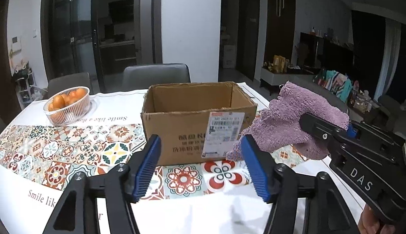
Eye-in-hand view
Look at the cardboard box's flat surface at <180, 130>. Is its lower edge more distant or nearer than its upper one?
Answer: more distant
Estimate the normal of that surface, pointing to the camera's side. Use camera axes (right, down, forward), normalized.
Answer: [0.17, 0.55, -0.82]
